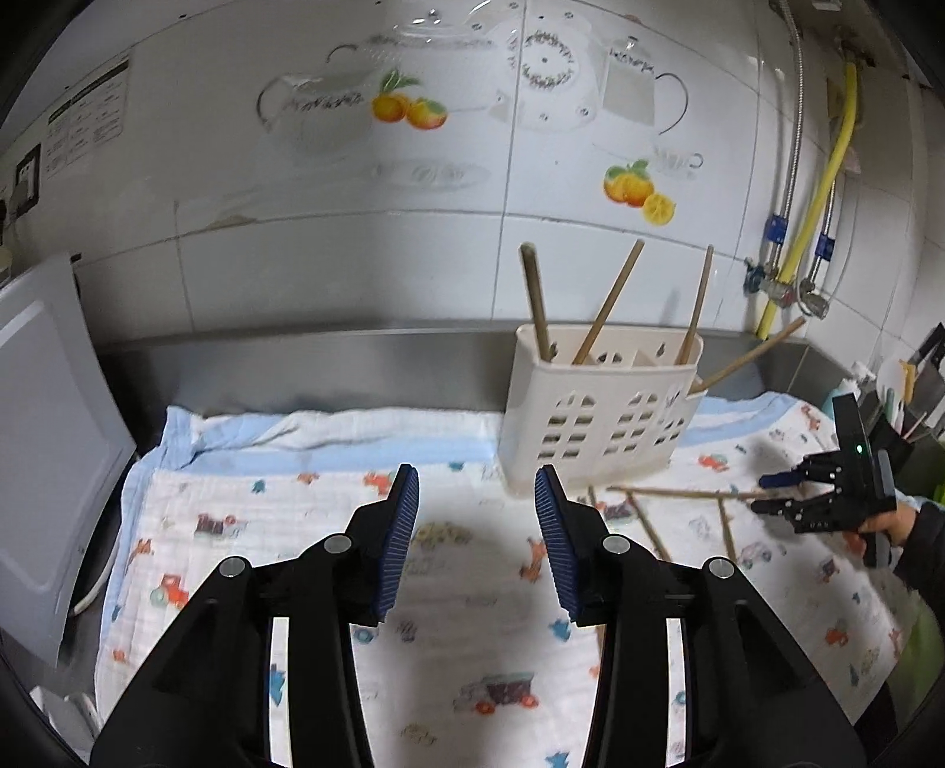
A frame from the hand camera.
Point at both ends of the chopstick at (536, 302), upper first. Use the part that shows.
(526, 242) and (545, 362)

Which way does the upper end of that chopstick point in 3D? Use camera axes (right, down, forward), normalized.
(-0.25, -0.58, -0.78)

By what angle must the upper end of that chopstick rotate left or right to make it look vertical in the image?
Turn it right by 9 degrees.

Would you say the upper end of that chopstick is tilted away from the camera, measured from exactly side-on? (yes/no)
No.

